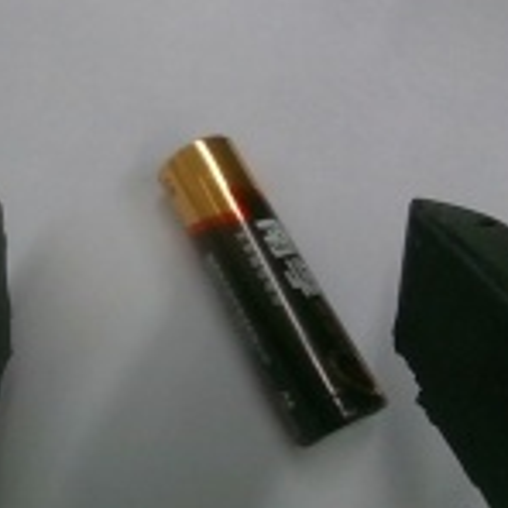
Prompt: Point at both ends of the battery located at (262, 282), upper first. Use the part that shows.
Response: (190, 143) and (338, 430)

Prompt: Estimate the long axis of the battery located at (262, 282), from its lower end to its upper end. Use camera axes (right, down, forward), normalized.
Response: [-0.44, -0.86, 0.25]

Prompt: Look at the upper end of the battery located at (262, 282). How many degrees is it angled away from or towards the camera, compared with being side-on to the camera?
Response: away from the camera by 13°

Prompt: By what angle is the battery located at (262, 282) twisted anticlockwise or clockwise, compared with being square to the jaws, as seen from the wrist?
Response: anticlockwise by 29°

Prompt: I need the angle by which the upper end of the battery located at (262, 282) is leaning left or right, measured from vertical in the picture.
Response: left by 27°

